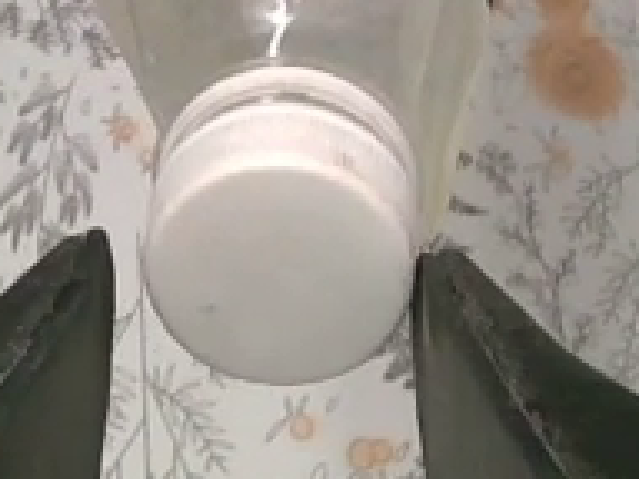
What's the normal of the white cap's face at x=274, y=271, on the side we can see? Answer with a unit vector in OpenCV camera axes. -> x=0.00, y=0.52, z=-0.86
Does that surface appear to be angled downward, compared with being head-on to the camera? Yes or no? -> Yes
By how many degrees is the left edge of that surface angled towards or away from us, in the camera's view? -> 2° away
